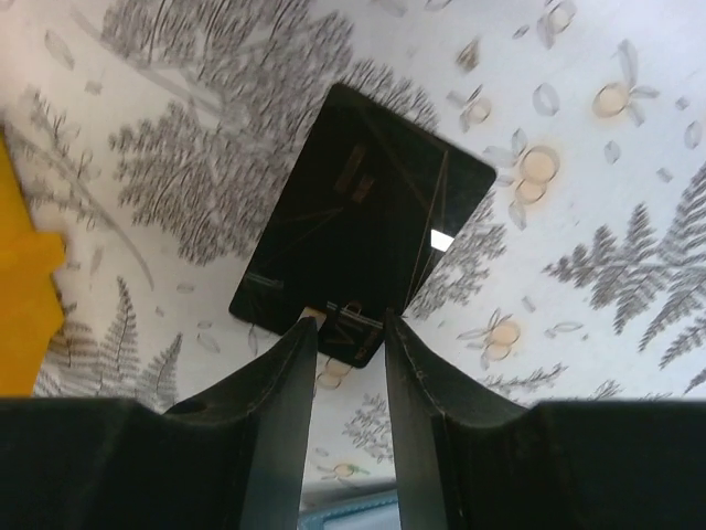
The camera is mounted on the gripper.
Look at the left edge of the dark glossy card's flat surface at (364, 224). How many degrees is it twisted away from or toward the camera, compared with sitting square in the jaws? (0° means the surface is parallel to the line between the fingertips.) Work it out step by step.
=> Normal (right, down, forward): [-0.03, 0.45, -0.89]
Line between the fingertips: [1.00, 0.00, 0.00]
Result: Away by 1 degree.
